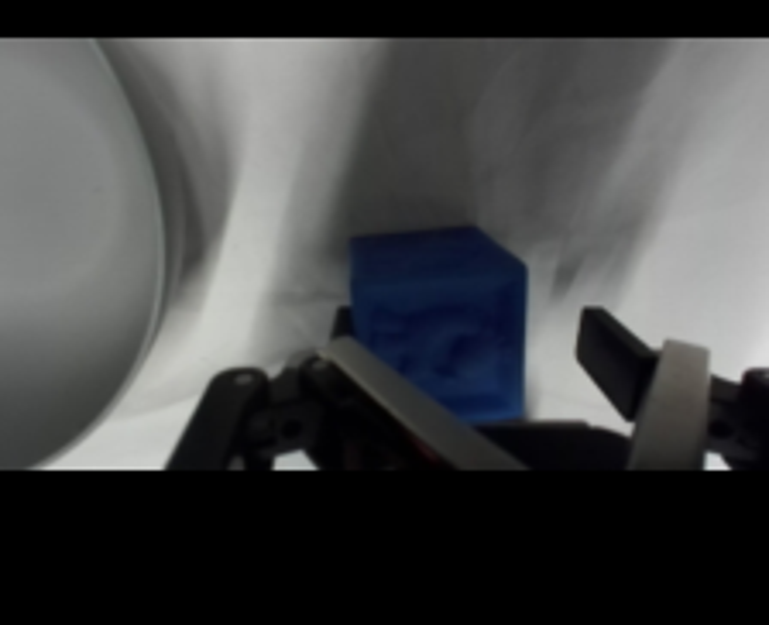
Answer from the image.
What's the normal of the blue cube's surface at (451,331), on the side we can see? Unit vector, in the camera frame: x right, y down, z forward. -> (0.02, 0.39, -0.92)
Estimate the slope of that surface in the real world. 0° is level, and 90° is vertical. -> 3°.
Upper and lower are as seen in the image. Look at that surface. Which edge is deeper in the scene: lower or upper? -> The lower edge.
